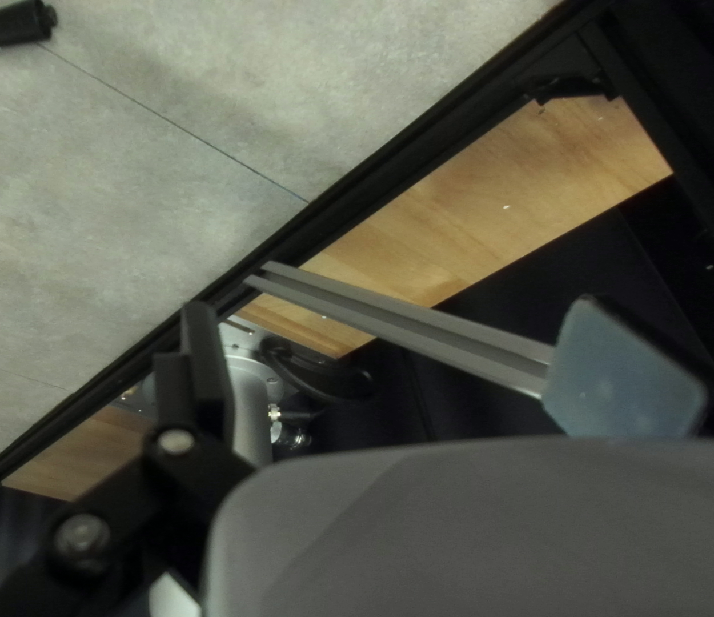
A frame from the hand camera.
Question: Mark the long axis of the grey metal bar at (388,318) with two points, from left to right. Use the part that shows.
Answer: (250,268) and (550,376)

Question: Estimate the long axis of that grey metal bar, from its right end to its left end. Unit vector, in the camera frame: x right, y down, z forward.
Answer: x=-0.69, y=-0.26, z=0.67

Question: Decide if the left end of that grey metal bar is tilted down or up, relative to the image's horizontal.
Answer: Up.

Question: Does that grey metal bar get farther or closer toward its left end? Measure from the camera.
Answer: Farther.

